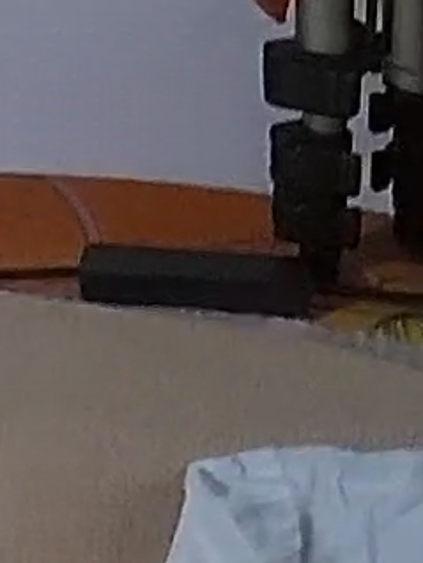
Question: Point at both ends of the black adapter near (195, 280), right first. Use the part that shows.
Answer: (312, 290) and (77, 275)

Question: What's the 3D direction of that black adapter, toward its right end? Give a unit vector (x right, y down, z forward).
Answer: [1.00, 0.02, -0.01]

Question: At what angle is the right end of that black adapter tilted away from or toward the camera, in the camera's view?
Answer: 1° toward.

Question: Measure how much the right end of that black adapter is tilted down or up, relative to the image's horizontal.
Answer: 4° down.

